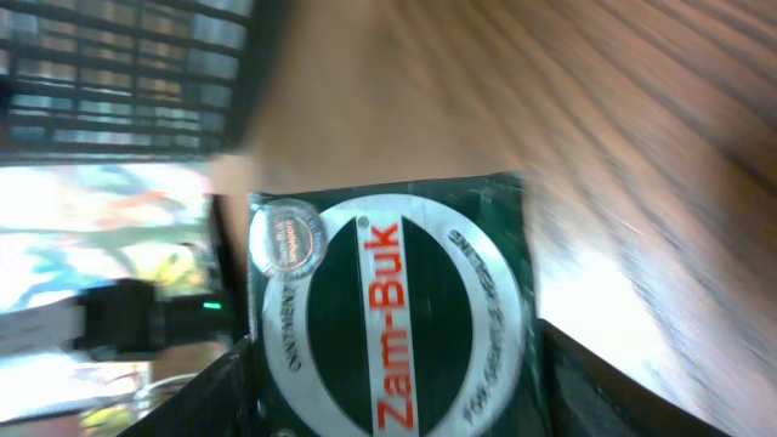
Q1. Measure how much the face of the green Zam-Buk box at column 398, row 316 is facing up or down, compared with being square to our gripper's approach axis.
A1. Up by 28 deg

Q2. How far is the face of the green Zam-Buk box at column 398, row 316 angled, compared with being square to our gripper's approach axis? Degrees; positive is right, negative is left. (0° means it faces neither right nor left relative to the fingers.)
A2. -1

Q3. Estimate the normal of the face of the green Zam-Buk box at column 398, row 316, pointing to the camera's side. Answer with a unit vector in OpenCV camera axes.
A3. [-0.01, -0.06, -1.00]

